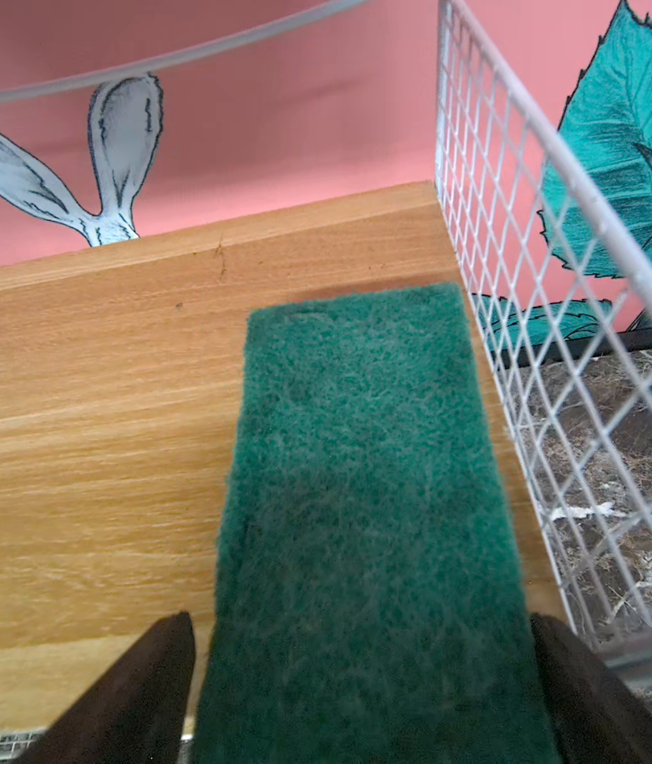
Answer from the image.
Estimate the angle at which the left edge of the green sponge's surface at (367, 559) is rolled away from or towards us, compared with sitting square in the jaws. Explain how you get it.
Normal (right, down, forward): (-0.21, -0.60, -0.77)
Line between the fingertips: (1.00, 0.00, -0.05)
Result: 10 degrees away from us.

